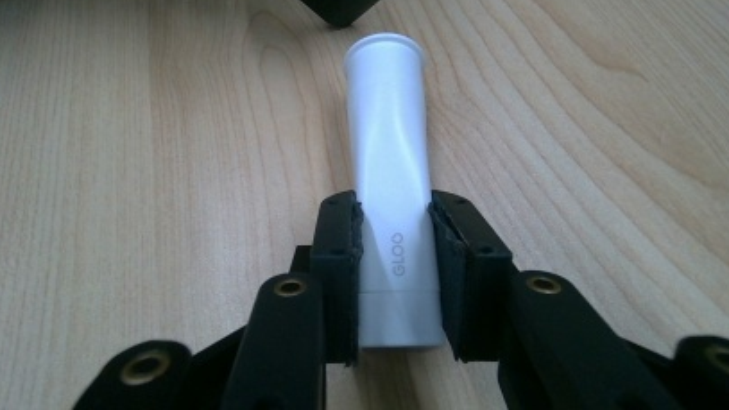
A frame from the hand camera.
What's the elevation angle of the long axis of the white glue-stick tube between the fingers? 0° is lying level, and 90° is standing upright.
0 degrees
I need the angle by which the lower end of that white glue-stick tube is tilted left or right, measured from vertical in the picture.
4 degrees right
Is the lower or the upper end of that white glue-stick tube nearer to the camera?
The lower end
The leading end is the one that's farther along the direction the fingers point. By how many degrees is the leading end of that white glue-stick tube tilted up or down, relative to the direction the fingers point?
44 degrees up
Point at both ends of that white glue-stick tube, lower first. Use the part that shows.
(x=403, y=347) and (x=384, y=34)
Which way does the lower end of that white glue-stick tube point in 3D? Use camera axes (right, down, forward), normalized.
(0.02, 0.90, -0.44)
